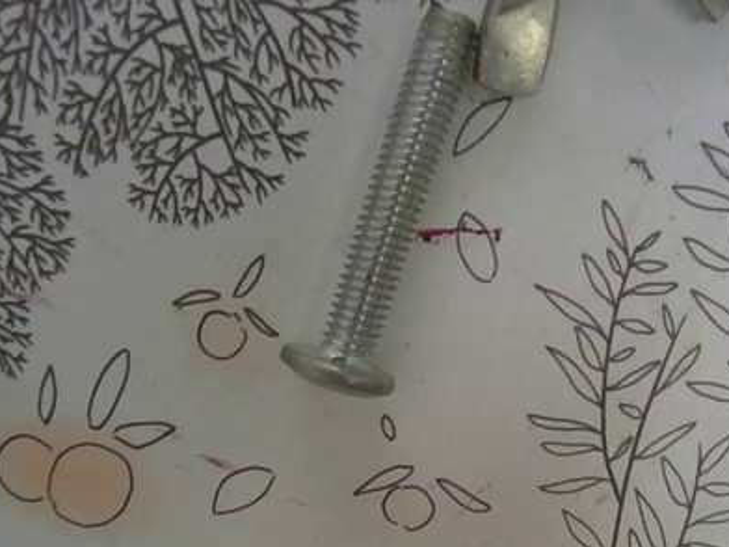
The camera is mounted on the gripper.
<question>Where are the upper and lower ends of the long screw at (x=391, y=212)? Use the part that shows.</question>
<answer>(x=454, y=11) and (x=335, y=390)</answer>
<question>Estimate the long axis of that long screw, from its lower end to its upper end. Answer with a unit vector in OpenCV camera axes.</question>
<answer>[0.31, -0.95, -0.04]</answer>
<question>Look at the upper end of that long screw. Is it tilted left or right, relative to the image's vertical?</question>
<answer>Right.</answer>
